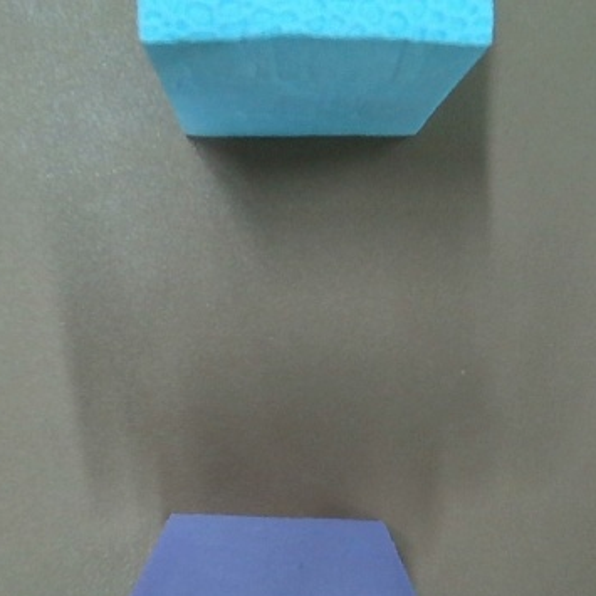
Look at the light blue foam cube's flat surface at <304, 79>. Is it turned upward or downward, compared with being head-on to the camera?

Down

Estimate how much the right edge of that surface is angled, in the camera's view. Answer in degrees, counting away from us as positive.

3

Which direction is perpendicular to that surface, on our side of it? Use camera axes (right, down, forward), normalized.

(0.02, 1.00, -0.03)

